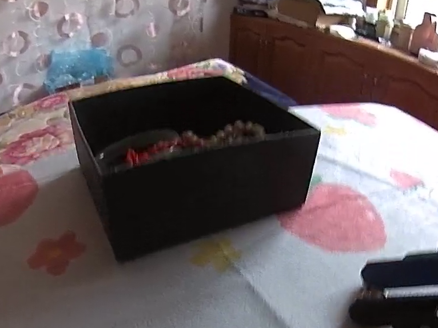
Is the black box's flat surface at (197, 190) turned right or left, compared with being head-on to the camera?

Right.

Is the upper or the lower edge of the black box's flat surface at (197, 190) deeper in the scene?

The lower edge.

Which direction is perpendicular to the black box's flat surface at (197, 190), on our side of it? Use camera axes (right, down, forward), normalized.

[0.45, 0.46, -0.77]

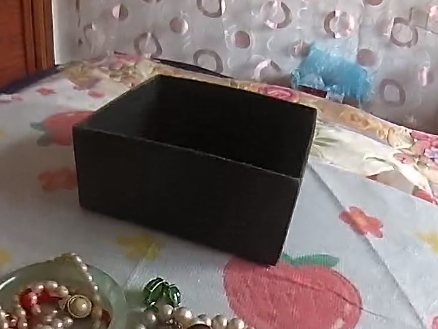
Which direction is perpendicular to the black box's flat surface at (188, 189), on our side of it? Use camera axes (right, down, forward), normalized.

[-0.27, 0.41, -0.87]

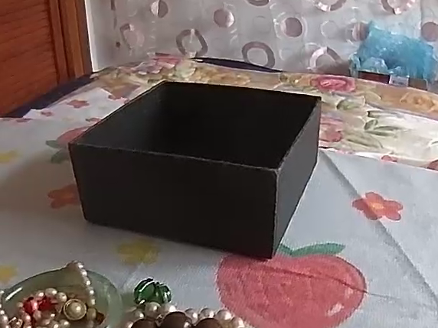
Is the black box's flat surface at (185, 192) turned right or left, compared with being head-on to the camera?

Left.

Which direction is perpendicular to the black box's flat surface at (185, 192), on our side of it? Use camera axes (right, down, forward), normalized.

[-0.35, 0.43, -0.83]

